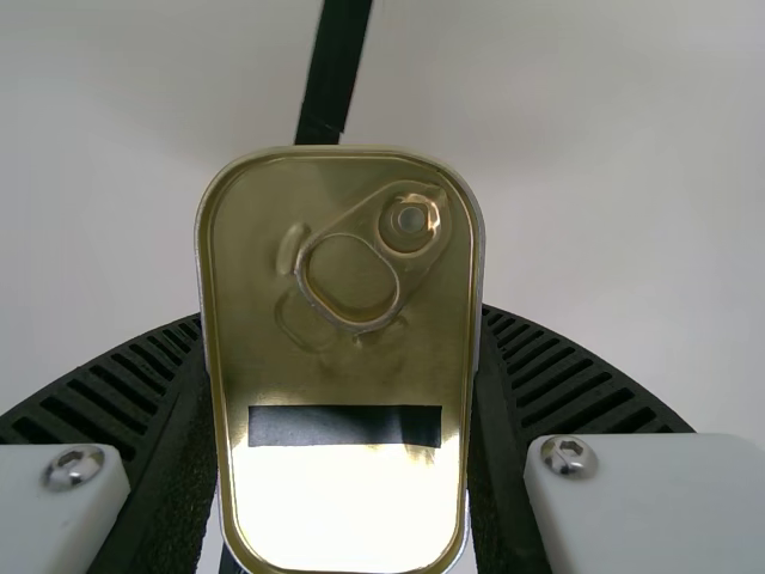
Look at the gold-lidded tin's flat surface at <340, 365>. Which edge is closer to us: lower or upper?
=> upper
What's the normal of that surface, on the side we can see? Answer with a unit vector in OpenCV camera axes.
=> x=0.02, y=0.14, z=-0.99
